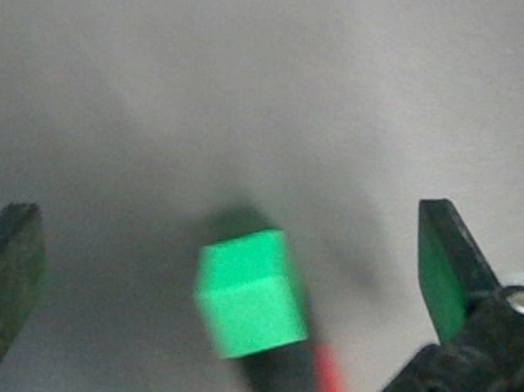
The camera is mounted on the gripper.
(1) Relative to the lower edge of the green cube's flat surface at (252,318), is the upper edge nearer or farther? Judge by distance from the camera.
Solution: Nearer.
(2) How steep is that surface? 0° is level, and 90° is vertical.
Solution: 5°.
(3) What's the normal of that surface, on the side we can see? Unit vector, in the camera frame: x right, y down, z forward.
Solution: x=0.01, y=0.45, z=-0.89
